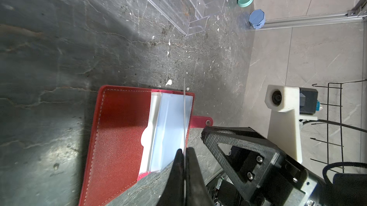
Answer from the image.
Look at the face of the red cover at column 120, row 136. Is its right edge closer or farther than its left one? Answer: farther
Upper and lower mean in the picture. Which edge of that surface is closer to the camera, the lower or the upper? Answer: the upper edge
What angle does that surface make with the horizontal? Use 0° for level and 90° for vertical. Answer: 3°
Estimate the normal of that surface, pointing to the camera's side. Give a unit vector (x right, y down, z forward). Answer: [0.79, 0.25, -0.55]
